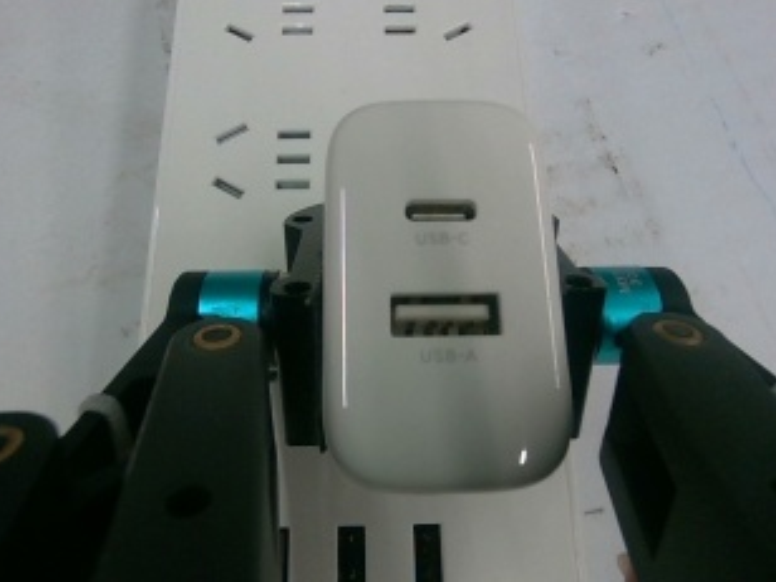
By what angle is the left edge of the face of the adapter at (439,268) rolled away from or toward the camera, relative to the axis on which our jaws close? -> 0°
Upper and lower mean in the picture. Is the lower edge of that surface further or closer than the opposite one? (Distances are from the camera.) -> closer
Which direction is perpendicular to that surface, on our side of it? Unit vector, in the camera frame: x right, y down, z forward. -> [0.03, -0.28, -0.96]
